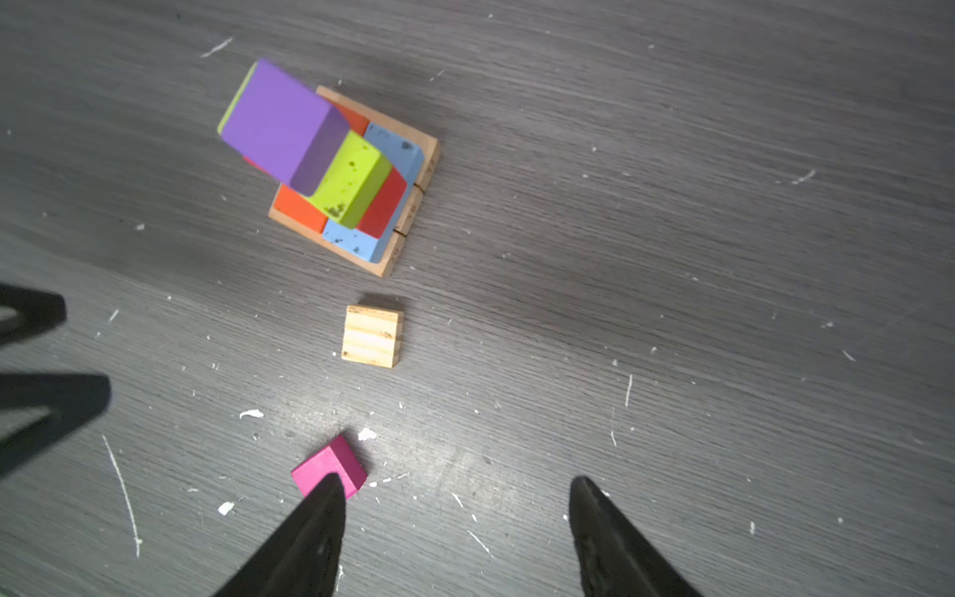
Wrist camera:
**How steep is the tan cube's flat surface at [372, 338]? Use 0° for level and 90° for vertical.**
1 degree.

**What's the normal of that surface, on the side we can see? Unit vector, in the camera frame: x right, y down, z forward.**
(-0.05, 0.02, -1.00)

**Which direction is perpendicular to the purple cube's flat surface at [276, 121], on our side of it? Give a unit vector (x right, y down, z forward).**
(-0.05, 0.02, -1.00)

